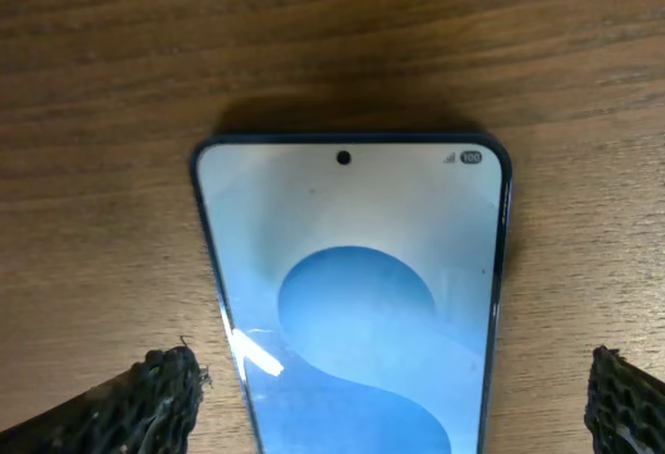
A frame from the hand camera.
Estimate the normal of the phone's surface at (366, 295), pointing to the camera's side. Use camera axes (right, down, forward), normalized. (-0.21, 0.41, -0.88)
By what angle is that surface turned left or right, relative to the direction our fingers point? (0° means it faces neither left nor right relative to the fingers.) left by 3°
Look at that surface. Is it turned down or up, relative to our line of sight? down
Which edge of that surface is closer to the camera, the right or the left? right
